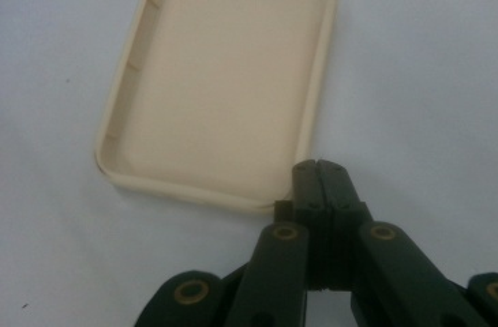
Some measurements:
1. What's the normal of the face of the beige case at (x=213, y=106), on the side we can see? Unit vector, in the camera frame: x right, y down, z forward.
x=-0.22, y=-0.20, z=-0.96
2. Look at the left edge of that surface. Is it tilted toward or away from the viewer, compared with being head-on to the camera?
Away.
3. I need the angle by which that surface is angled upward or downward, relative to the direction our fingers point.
Up by 29°.
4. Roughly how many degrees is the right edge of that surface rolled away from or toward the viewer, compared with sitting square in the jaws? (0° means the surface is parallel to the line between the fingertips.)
Toward by 5°.
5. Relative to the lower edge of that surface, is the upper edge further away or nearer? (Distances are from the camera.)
Further away.
